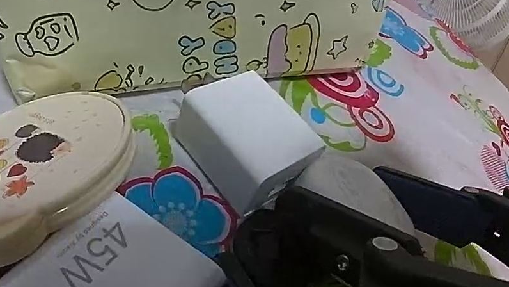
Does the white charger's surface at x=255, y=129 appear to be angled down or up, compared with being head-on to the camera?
Up.
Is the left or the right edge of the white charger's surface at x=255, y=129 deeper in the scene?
Right.
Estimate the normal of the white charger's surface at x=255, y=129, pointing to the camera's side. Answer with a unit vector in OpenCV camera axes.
(0.30, -0.62, -0.72)
